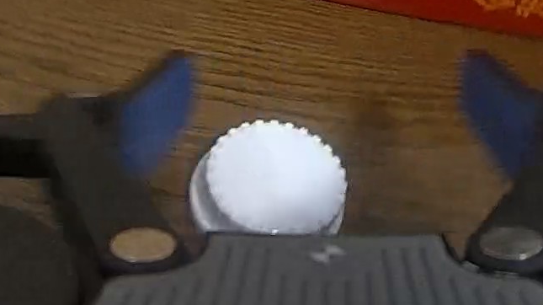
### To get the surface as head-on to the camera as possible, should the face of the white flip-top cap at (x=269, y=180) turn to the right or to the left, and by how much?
Turn it 13° left

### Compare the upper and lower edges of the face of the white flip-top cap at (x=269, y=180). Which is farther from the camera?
Upper

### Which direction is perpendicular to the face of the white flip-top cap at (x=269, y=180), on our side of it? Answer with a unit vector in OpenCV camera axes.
(0.20, -0.55, -0.81)

